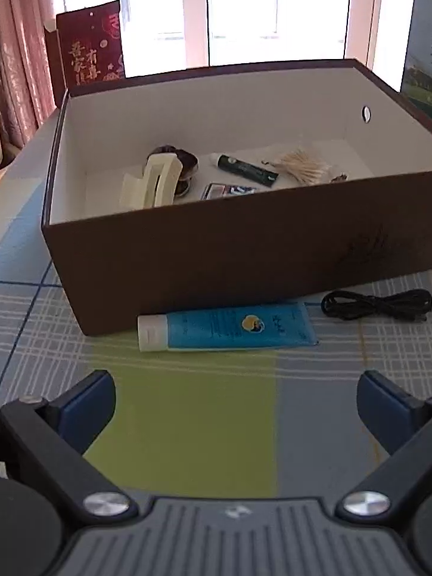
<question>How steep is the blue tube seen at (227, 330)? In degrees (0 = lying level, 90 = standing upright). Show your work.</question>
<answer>Ends: right (316, 324); left (137, 335)
Axis, left to right (right, down, forward): [0.97, -0.03, 0.26]
Up: [-0.03, -0.66, -0.75]
Result: 12°</answer>
